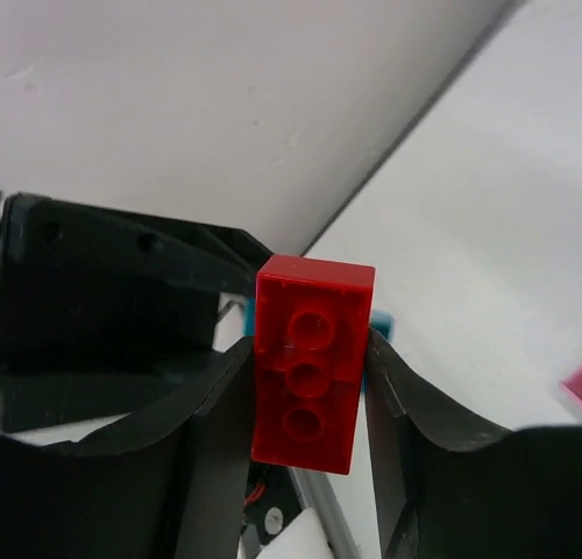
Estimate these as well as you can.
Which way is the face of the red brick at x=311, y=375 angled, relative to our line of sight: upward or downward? Down
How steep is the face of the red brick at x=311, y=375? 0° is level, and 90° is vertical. 58 degrees
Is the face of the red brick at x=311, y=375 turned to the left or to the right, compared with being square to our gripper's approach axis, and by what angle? 5 degrees left
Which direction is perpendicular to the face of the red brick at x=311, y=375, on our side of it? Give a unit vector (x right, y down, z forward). [-0.15, 0.26, -0.95]
